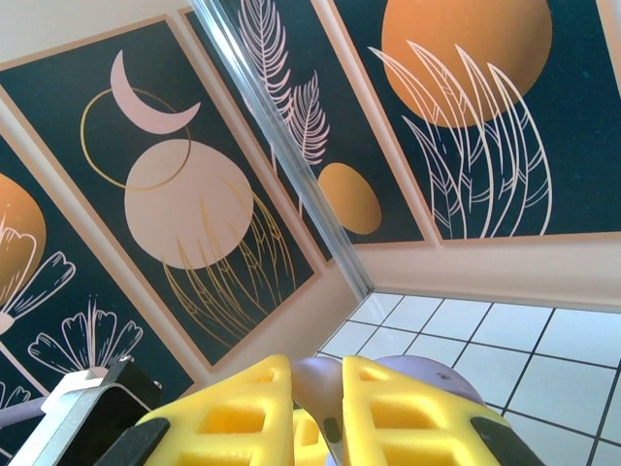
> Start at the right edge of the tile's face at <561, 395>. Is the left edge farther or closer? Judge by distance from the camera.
Farther
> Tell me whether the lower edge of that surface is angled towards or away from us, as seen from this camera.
Towards
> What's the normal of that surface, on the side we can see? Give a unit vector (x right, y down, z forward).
x=-0.48, y=-0.83, z=-0.28
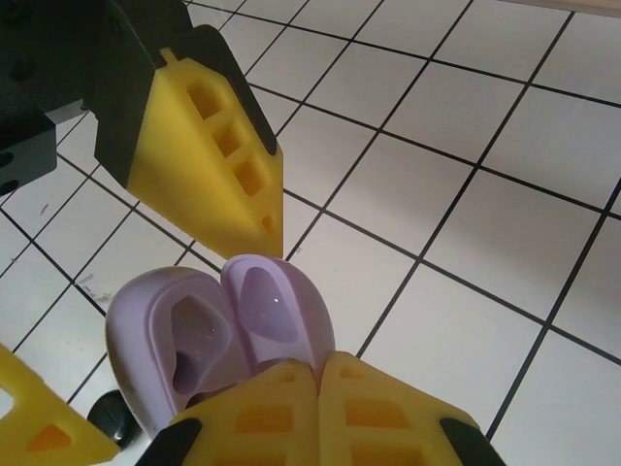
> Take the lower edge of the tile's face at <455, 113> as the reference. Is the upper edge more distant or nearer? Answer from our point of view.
More distant
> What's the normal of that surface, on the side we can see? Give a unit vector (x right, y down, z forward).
x=-0.28, y=-0.42, z=-0.86
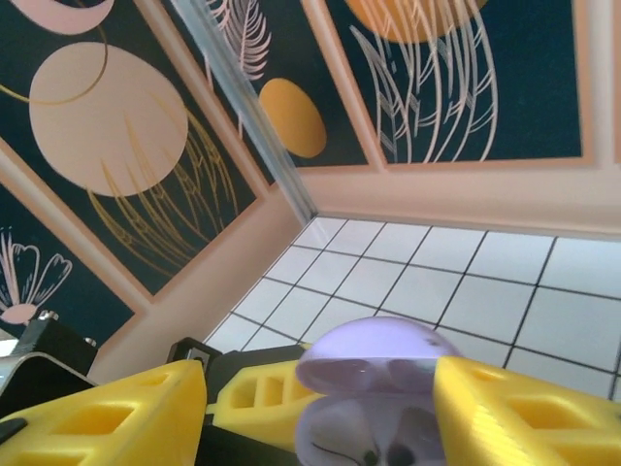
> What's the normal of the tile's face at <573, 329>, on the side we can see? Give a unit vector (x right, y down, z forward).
x=-0.43, y=-0.74, z=-0.51
